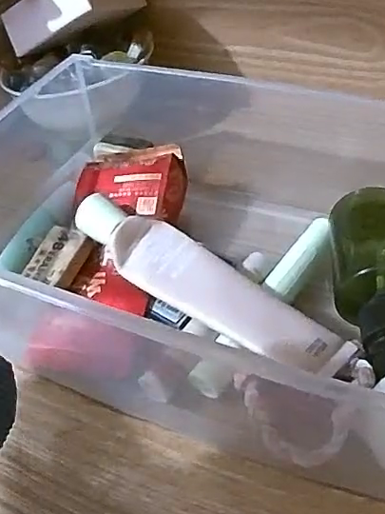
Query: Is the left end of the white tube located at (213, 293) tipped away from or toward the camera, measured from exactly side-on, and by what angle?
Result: Away by 25 degrees
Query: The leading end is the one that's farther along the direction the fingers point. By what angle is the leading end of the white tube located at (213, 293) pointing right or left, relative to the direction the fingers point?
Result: Left by 55 degrees
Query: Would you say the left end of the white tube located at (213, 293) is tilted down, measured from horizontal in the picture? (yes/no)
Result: No
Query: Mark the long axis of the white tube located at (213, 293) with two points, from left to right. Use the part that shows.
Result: (78, 207) and (350, 374)
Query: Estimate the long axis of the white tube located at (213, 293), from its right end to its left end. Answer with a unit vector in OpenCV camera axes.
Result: (-0.76, -0.46, 0.45)
